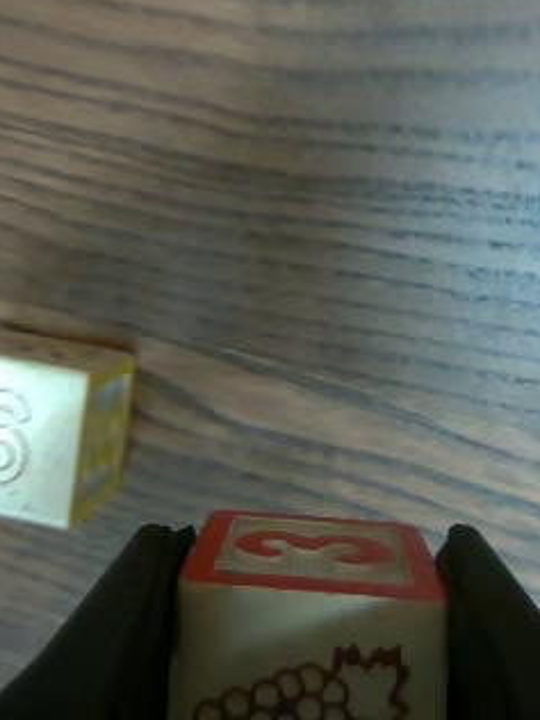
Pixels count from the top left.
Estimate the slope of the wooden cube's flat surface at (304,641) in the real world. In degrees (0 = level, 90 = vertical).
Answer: 7°
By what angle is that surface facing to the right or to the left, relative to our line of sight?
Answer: 0°
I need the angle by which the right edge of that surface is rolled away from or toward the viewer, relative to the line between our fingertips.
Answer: 1° toward
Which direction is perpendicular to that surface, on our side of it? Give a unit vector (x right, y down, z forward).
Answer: [-0.05, 0.03, -1.00]
